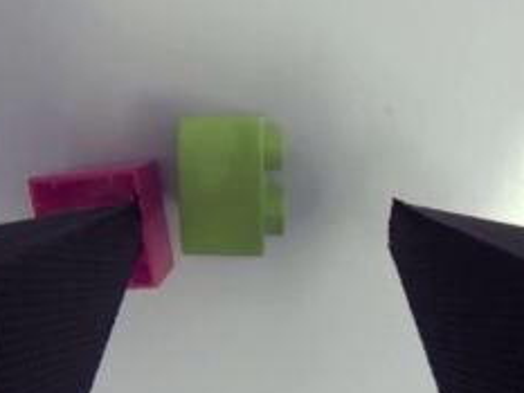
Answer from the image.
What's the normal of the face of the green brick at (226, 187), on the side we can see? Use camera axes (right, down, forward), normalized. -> [-0.08, 0.19, -0.98]
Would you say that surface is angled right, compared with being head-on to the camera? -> No
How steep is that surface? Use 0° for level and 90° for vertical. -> 1 degree
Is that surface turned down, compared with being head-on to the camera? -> Yes
